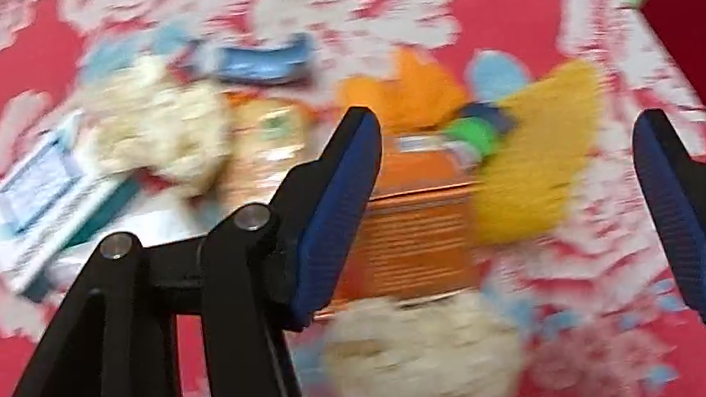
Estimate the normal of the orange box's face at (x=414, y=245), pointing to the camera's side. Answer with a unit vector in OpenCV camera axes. [0.10, 0.53, -0.84]
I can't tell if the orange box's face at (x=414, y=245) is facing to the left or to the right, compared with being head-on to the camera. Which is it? Right
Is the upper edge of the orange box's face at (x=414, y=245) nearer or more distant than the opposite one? Nearer
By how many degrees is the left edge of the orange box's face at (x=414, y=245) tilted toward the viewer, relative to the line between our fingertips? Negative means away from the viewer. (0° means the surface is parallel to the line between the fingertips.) 22
